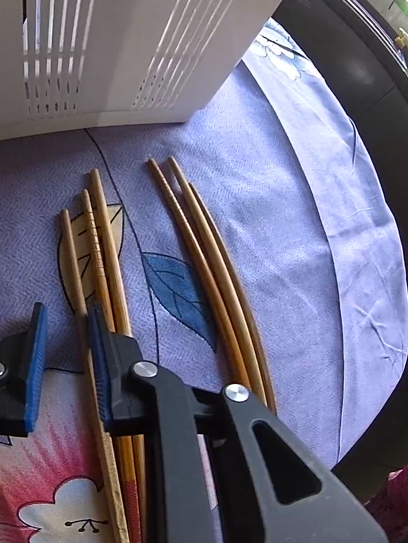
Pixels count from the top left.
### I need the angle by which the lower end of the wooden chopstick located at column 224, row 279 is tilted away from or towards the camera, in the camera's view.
away by 4 degrees

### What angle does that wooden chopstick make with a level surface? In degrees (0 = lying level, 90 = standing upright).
2 degrees

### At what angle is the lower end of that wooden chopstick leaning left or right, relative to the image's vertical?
right by 20 degrees

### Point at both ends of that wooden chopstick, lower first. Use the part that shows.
column 261, row 406 and column 169, row 157

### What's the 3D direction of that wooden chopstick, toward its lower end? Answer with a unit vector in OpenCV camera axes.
[0.38, 0.93, 0.01]

